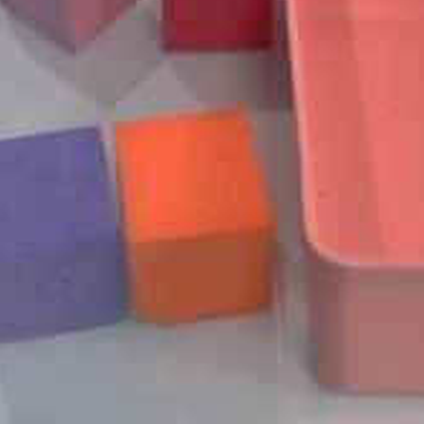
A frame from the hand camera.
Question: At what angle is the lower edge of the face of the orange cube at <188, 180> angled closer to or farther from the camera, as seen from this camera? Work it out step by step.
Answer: Normal (right, down, forward): x=0.01, y=-0.56, z=-0.83
Result: 35 degrees closer to the camera

